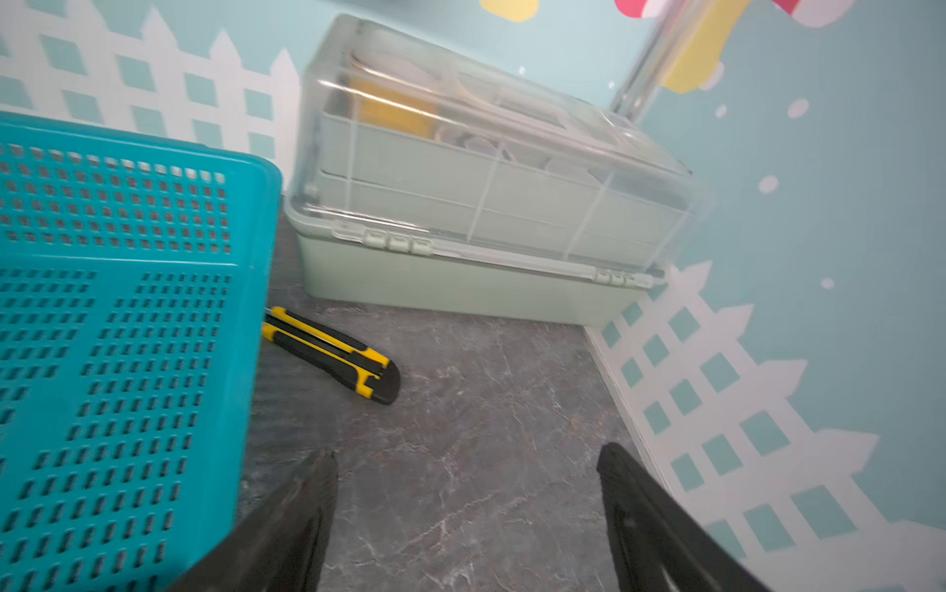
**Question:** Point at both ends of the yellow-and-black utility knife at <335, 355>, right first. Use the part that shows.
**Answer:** <399, 391> and <263, 314>

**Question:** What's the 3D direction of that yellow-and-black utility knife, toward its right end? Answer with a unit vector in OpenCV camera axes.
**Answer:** [0.90, 0.43, -0.08]

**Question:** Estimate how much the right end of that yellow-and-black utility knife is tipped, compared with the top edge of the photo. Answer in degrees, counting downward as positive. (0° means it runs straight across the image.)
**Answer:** 30

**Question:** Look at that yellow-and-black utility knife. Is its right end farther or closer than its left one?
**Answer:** Closer.

